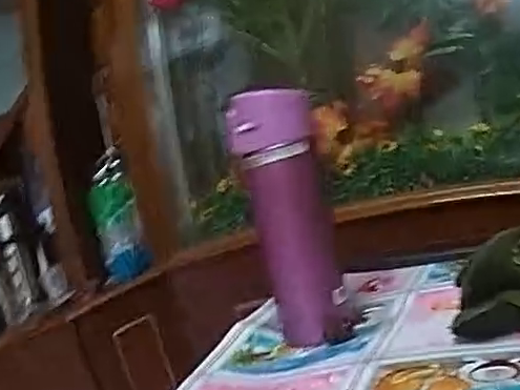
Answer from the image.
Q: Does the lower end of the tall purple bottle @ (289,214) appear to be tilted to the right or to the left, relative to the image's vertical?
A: right
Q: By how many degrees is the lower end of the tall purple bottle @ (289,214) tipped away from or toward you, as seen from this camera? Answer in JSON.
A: {"direction": "away", "degrees": 7}
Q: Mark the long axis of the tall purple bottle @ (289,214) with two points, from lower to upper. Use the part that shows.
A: (321,343) and (265,85)
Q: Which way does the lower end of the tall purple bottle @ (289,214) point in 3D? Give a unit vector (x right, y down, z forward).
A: (0.27, 0.96, 0.08)
